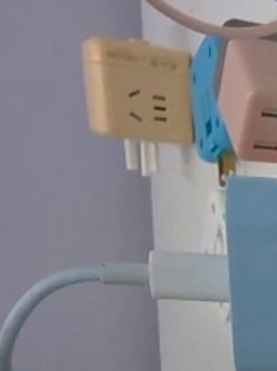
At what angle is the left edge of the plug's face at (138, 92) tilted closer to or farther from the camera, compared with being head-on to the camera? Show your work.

Normal (right, down, forward): (0.08, 0.15, -0.99)
Result: closer to the camera by 5°

